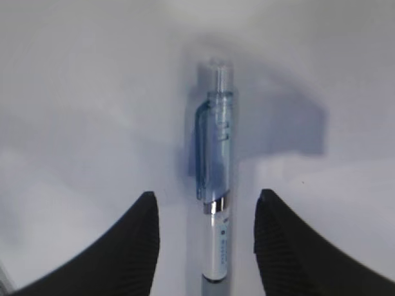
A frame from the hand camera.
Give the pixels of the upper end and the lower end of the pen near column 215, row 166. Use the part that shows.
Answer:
column 217, row 59 and column 213, row 282
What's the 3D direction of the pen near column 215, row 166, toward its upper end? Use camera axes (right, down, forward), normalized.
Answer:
[0.01, -0.97, -0.23]
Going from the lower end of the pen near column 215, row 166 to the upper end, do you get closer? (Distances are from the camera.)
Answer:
Yes
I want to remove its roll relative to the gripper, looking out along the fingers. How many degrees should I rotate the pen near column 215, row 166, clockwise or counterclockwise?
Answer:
Turn it 1 degree counterclockwise
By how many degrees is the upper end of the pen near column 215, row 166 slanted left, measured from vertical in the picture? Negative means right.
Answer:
-1
